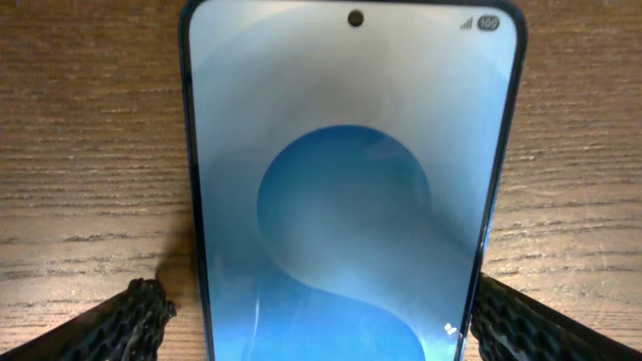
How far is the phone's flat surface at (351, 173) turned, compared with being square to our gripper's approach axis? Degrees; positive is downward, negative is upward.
-10
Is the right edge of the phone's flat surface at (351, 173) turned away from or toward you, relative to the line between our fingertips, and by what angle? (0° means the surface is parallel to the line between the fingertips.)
away by 1°
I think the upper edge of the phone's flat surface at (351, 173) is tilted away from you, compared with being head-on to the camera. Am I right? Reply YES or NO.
NO
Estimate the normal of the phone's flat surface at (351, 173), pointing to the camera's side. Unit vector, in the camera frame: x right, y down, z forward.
x=0.02, y=0.27, z=-0.96
